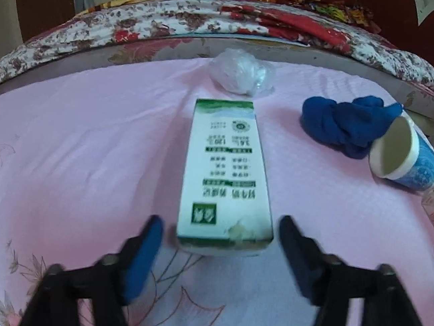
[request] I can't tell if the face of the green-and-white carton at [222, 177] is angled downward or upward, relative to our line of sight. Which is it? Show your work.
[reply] Normal (right, down, forward): x=0.04, y=-0.66, z=-0.75
Result: Up.
